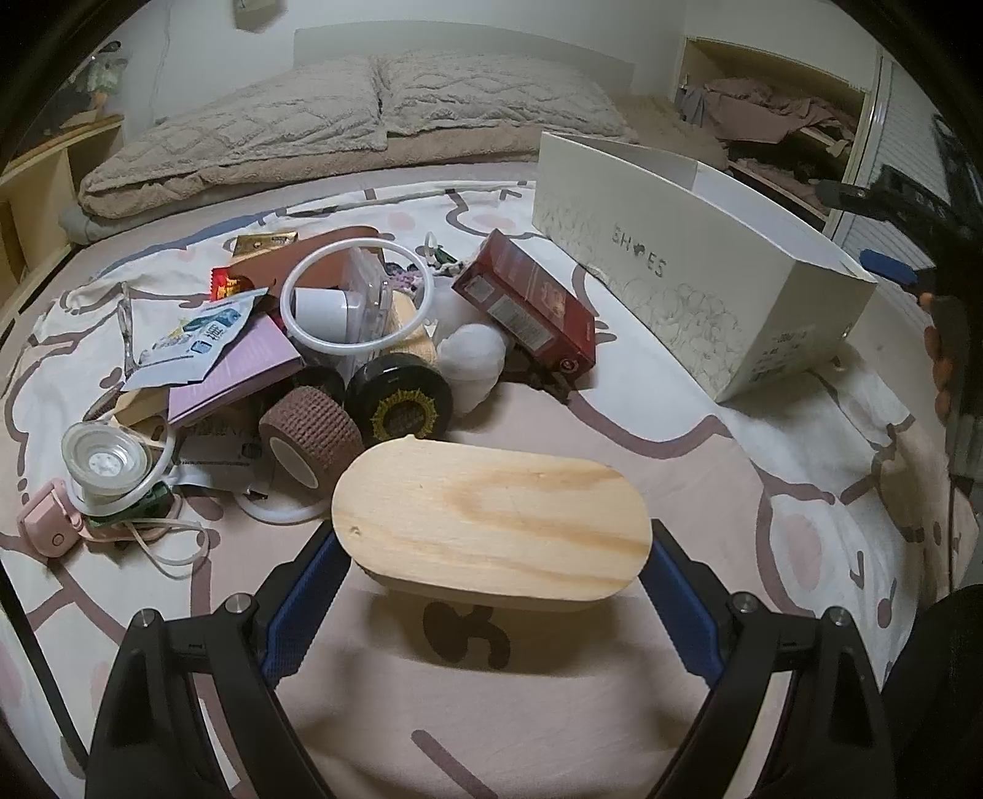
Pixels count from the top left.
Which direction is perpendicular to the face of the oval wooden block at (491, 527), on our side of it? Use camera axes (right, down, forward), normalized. x=0.06, y=-0.61, z=-0.79
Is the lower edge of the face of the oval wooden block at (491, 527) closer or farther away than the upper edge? Closer.
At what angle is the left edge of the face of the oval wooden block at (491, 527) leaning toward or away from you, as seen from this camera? Toward by 3°.
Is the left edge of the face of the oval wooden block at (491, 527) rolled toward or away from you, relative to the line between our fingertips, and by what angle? Toward by 2°.
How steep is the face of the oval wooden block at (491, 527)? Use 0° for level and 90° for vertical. 7°.
